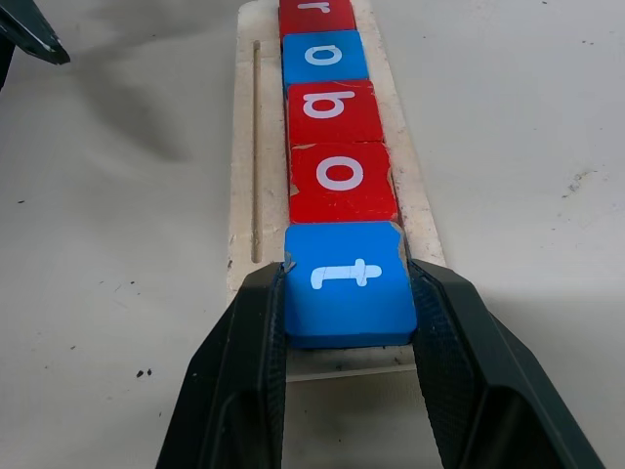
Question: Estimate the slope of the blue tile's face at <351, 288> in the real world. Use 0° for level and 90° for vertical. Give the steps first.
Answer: Normal (right, down, forward): [-0.08, -0.57, -0.82]
Up: [-0.04, -0.52, -0.85]
Result: 4 deg.

